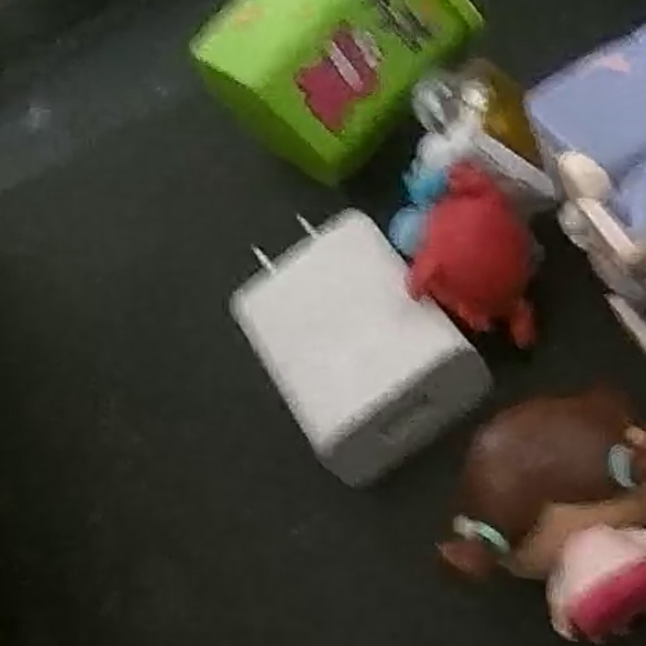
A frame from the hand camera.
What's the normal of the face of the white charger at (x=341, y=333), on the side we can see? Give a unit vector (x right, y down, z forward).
x=-0.42, y=-0.51, z=-0.75
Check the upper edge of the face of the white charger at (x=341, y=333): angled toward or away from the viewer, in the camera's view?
away
